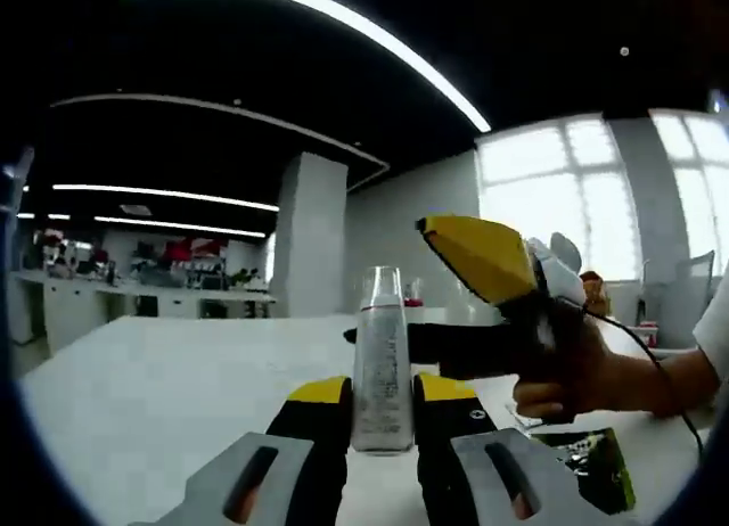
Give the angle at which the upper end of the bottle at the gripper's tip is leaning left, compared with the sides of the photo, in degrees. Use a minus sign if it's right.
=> 0
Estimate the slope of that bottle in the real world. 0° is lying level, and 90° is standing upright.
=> 43 deg
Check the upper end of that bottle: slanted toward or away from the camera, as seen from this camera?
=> away from the camera
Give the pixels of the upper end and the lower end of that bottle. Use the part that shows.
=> (382,266) and (382,453)
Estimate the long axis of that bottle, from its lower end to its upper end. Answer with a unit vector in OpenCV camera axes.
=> x=0.05, y=-0.61, z=0.79
